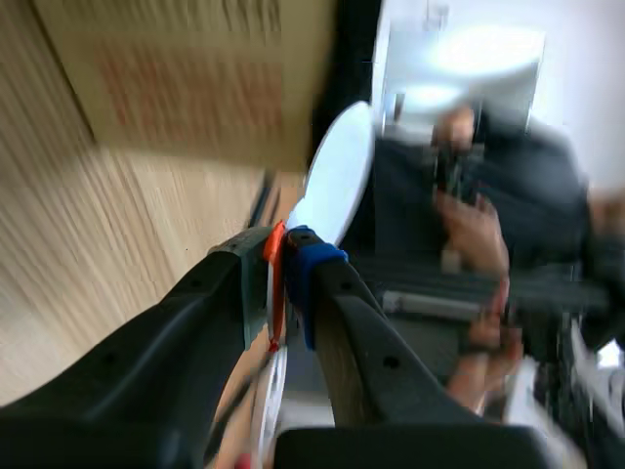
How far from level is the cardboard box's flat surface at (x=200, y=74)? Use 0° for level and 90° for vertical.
89°.
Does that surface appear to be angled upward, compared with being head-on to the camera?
No.
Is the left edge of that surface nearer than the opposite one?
No.
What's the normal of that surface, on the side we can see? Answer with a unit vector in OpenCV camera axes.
[-0.21, 0.73, -0.65]
